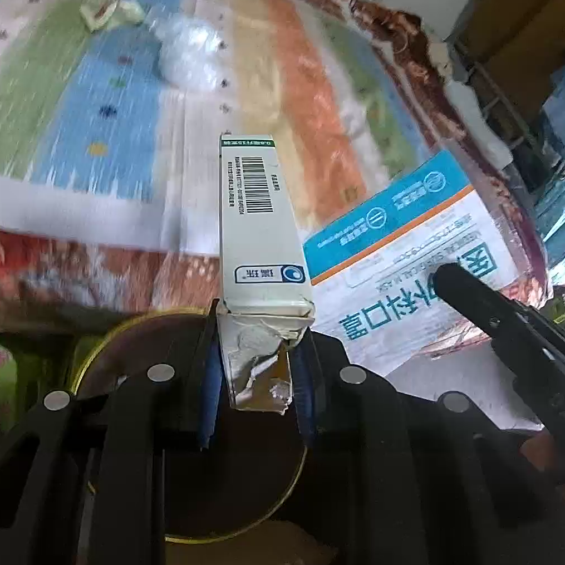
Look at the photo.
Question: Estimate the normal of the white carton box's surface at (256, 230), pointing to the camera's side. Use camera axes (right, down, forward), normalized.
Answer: (0.10, -0.65, -0.76)

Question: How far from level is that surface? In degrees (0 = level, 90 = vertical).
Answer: 30 deg.

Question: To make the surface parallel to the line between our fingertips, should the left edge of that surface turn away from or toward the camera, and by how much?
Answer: Turn it 2 deg away from the camera.

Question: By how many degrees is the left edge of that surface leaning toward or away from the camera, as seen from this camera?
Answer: 4 deg toward the camera.

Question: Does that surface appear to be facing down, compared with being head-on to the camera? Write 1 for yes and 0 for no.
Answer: 0

